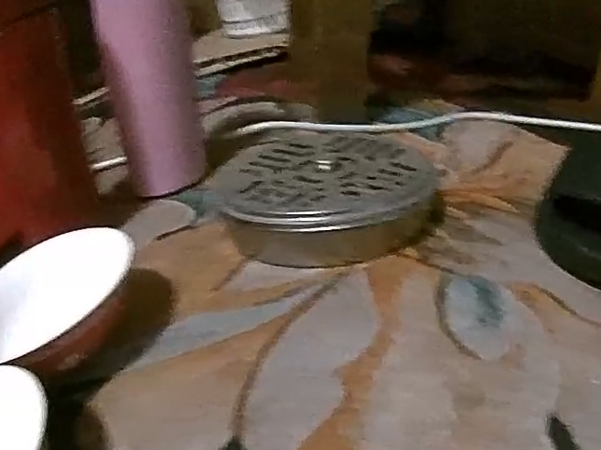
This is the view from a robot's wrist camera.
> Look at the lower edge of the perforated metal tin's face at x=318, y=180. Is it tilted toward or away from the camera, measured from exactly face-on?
Toward the camera.
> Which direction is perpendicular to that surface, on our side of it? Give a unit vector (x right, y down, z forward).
[-0.09, -0.86, -0.50]
